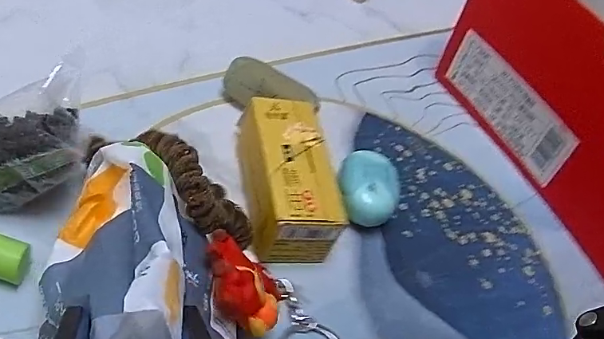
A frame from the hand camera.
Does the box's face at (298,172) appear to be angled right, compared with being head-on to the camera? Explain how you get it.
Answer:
Normal (right, down, forward): [0.31, -0.65, -0.70]
Result: Yes
